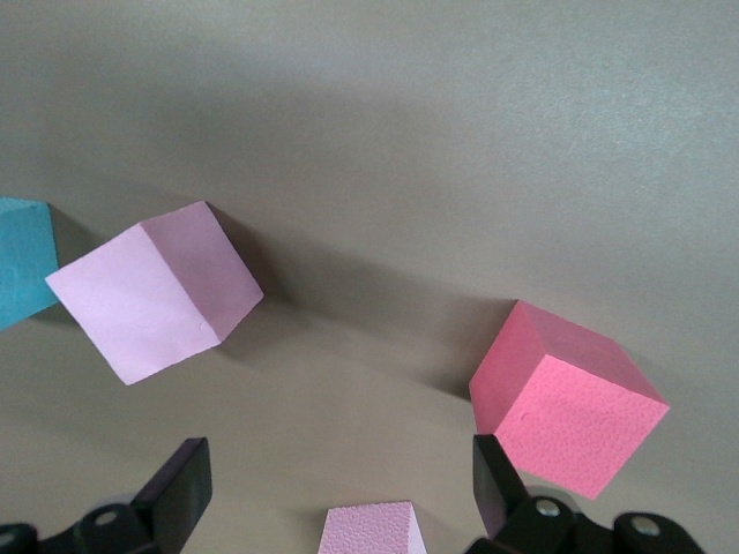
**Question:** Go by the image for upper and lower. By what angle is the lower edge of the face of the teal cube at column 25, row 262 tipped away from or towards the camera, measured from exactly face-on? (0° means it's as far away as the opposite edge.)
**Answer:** Towards the camera by 2°

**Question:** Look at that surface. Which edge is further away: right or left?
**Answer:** The right edge

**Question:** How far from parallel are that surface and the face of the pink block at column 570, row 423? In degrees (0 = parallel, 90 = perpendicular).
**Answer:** 83°

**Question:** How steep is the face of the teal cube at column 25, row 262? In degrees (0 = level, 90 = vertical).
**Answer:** 83°

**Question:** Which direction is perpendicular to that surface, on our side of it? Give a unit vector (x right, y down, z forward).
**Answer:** x=1.00, y=-0.01, z=-0.01

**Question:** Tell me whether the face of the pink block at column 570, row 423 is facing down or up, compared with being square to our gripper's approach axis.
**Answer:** Down

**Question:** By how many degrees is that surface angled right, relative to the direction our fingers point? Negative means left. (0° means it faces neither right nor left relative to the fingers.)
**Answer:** -8

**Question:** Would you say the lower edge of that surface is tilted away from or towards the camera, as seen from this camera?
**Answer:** Away from the camera

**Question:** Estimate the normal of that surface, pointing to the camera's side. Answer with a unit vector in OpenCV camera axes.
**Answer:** x=-0.13, y=0.33, z=-0.94

